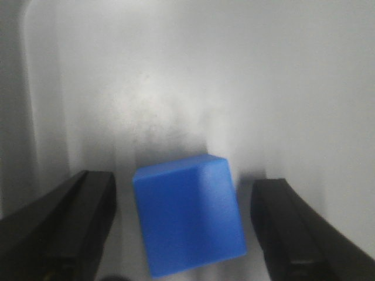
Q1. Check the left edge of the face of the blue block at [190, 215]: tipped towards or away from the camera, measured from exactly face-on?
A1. Towards the camera

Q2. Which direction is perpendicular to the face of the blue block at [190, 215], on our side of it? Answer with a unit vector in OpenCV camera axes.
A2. (0.14, -0.03, -0.99)

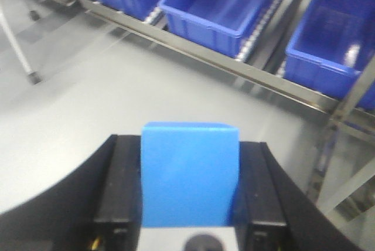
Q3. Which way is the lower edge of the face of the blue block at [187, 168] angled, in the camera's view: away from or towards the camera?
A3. Away from the camera

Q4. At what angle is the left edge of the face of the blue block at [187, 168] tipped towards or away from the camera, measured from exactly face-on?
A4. Towards the camera by 6°

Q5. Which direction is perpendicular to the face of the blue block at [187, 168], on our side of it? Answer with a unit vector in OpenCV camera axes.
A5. (0.09, 0.35, -0.93)

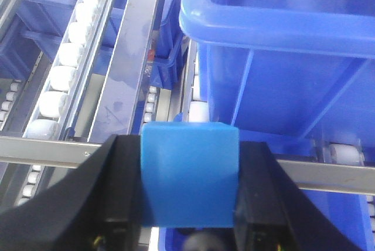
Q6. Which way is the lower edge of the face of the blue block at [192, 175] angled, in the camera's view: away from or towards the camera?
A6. Away from the camera

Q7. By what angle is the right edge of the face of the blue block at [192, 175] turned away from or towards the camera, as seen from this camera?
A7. Away from the camera by 4°

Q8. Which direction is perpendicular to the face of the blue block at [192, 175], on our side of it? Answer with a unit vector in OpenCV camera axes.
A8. (0.05, 0.17, -0.98)

